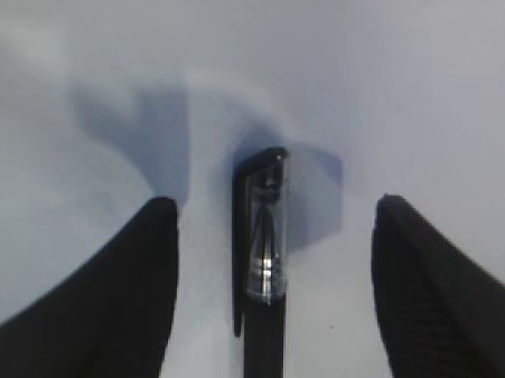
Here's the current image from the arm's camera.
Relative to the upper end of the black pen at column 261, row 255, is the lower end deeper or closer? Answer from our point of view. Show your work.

Ends: lower column 262, row 377; upper column 259, row 148
Axis, upper to lower (right, down, forward): (0.02, 0.91, 0.40)
Result: deeper

